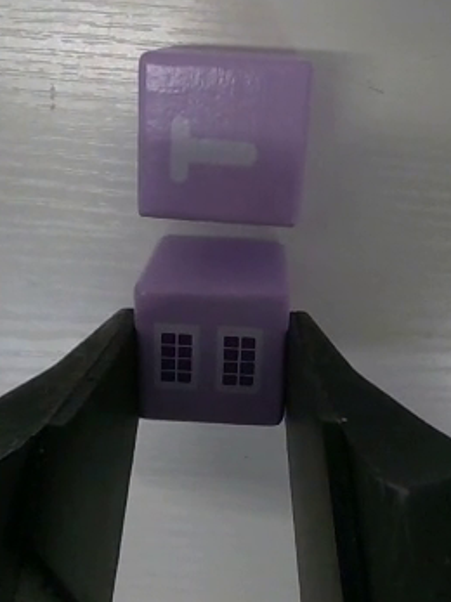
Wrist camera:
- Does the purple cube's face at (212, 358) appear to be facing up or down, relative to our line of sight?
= Down.
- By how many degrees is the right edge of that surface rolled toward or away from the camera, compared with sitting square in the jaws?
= 1 degree away.
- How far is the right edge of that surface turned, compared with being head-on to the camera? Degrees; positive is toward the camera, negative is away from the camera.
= 2
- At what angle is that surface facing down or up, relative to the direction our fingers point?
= 34 degrees up.
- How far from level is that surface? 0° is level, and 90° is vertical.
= 3 degrees.
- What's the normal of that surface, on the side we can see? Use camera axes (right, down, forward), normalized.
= (-0.01, 0.35, -0.94)
